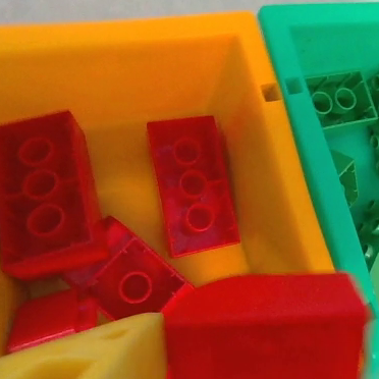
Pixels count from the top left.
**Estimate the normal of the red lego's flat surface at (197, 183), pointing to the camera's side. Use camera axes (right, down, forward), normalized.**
(0.05, -0.21, -0.98)

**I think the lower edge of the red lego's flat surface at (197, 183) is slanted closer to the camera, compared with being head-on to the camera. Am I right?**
yes

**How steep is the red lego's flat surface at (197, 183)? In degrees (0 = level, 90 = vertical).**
4 degrees

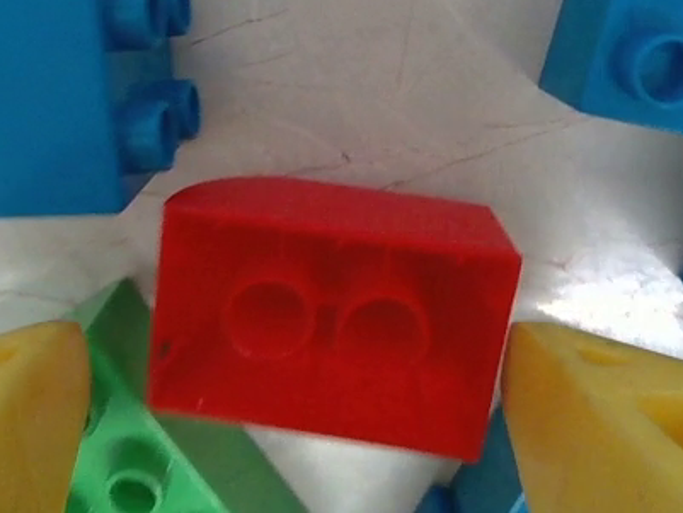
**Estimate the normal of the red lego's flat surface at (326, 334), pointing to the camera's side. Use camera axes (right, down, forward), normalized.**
(-0.01, 0.30, -0.96)

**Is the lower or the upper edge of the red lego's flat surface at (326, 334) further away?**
the lower edge

